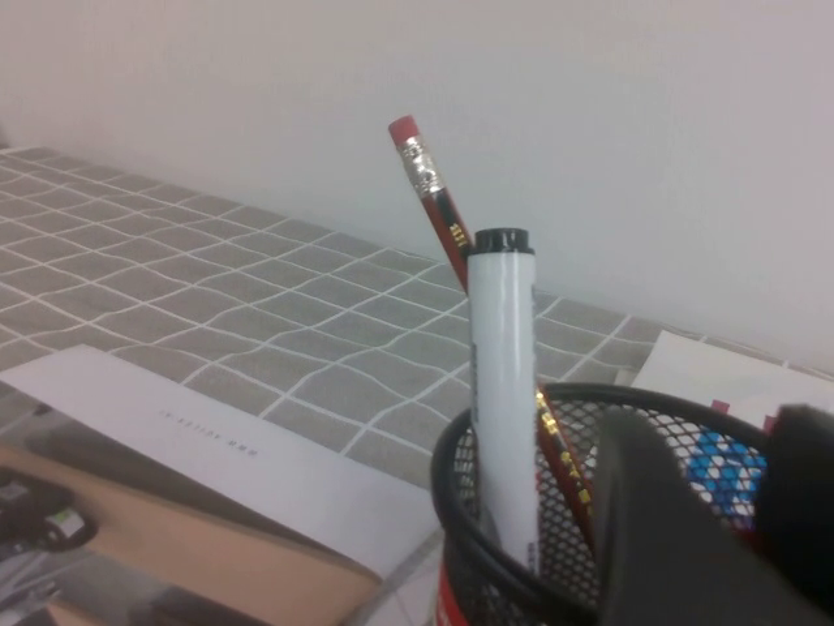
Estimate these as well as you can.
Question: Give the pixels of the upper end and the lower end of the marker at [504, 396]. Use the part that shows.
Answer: [499, 229] and [510, 571]

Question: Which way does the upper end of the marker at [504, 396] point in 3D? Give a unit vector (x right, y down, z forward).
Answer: [-0.02, -0.99, 0.13]

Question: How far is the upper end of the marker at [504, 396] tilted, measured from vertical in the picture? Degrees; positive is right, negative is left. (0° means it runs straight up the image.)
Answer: -2

